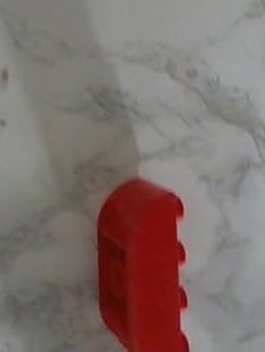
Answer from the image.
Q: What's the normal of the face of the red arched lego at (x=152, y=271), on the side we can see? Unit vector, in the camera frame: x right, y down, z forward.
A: [0.38, 0.15, -0.91]
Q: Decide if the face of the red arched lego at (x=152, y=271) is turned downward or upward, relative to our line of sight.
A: Down
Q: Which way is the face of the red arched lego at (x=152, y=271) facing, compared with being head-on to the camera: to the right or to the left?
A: Right
